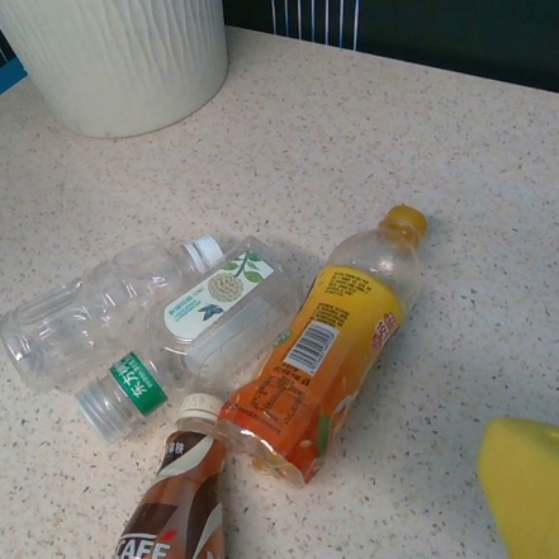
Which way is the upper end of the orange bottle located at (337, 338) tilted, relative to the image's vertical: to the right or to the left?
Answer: Right.
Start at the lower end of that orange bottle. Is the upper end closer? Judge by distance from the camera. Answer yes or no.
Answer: No.
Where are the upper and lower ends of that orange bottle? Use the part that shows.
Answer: (416, 210) and (256, 465)
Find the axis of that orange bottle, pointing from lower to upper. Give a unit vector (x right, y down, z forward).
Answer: (0.52, -0.70, 0.49)
